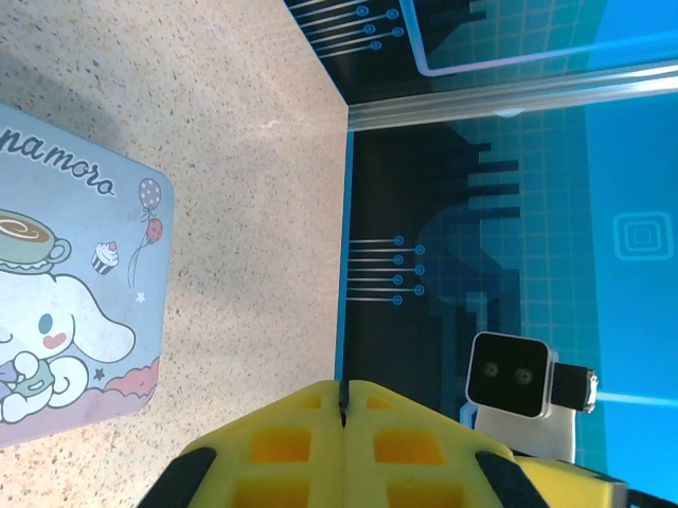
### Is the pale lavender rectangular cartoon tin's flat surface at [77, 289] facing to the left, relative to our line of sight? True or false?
False

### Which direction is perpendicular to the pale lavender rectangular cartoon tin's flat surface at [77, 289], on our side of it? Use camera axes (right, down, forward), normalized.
(0.94, -0.01, -0.34)

